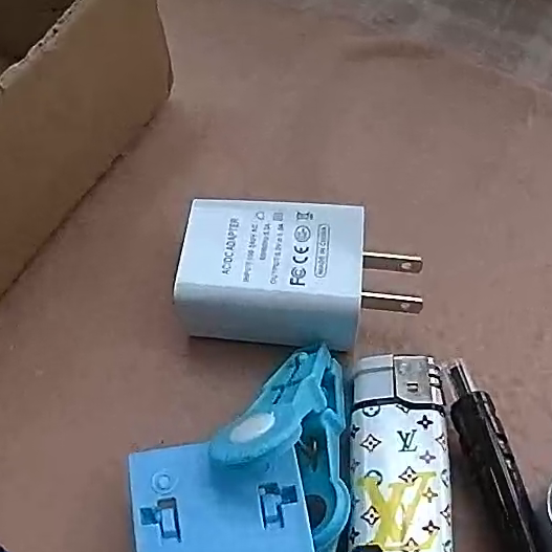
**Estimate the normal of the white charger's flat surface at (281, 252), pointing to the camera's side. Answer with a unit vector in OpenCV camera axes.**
(-0.04, -0.55, -0.84)

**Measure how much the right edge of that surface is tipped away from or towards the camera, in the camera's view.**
towards the camera by 3°

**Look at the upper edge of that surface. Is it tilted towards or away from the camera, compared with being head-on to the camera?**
away from the camera

